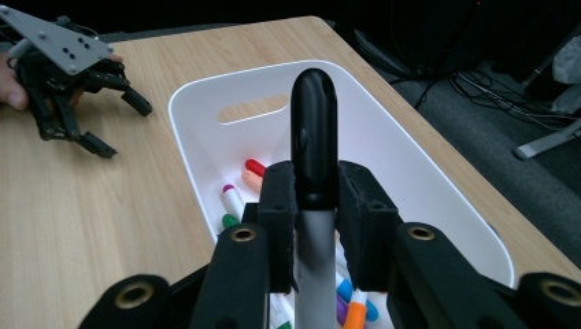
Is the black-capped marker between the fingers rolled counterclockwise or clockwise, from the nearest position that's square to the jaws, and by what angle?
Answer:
2° counterclockwise
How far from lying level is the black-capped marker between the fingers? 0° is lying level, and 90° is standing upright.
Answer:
35°
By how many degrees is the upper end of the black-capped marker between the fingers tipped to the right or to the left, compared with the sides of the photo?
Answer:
1° to the left
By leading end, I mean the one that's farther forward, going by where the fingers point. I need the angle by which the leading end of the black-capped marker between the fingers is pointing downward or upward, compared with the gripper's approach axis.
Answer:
72° upward
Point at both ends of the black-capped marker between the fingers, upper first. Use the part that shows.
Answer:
(312, 68) and (315, 210)
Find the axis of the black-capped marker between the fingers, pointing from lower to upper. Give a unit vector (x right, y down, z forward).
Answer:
(-0.02, -1.00, 0.00)
